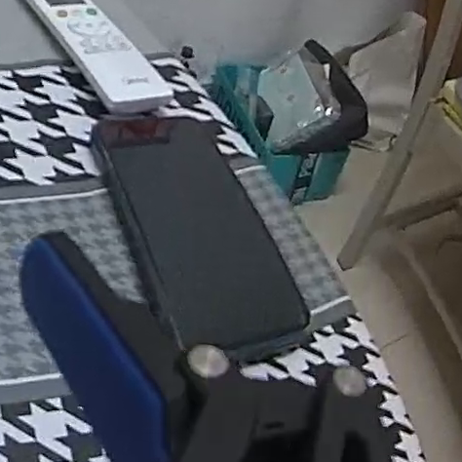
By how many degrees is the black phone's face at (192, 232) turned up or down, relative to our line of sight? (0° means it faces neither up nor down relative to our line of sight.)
46 deg up
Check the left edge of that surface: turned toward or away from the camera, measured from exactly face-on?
Toward the camera
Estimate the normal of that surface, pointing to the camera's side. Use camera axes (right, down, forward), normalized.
x=0.35, y=-0.68, z=-0.64
